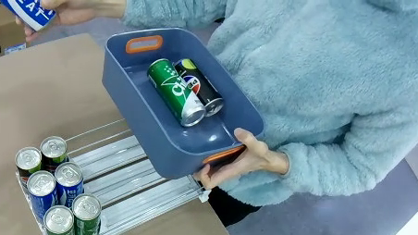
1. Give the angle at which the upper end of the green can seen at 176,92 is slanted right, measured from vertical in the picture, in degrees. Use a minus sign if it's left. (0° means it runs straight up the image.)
-36
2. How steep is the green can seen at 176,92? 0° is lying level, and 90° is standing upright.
2 degrees.
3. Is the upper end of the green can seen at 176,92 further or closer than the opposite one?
Further.
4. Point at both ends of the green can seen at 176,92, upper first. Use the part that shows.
153,62 and 197,123
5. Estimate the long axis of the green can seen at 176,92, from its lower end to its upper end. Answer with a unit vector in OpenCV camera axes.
[-0.53, -0.76, 0.38]
